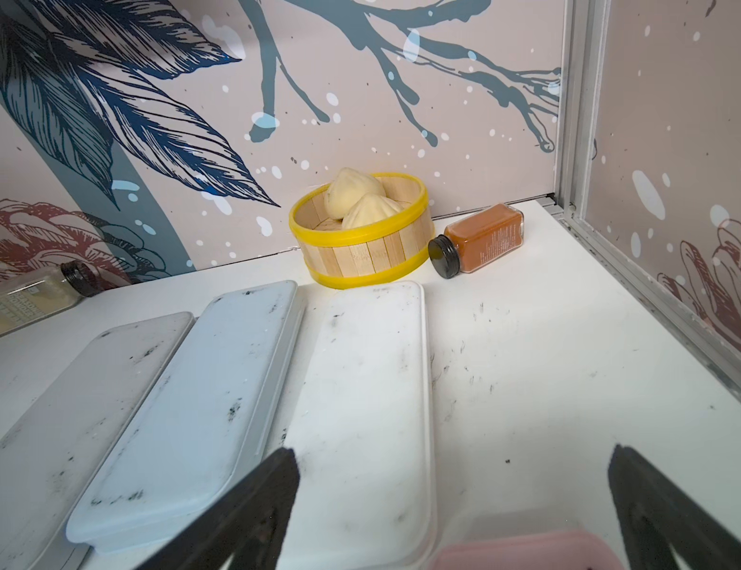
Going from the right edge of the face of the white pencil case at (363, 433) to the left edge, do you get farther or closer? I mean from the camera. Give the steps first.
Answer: Normal (right, down, forward): [-0.24, -0.77, -0.59]
Result: Farther.
